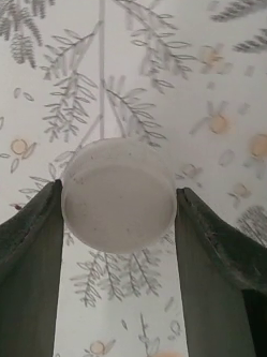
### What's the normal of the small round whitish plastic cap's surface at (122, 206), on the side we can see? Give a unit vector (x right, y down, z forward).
[0.02, 0.49, -0.87]

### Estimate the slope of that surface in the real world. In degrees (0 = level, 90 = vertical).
12°

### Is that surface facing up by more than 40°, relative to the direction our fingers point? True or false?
false

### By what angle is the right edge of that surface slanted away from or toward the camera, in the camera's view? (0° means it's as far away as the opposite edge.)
0°

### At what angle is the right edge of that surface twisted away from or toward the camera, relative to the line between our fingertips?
away from the camera by 1°

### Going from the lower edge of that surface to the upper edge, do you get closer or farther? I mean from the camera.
closer

